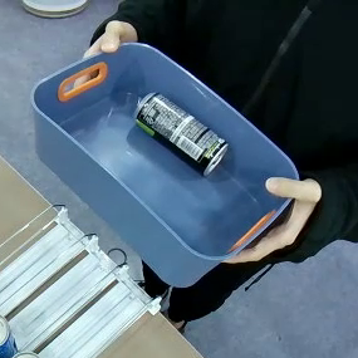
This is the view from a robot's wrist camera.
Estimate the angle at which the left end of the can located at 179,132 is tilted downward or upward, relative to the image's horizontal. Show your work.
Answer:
Ends: left 139,103; right 219,162
Result: Up by 37°.
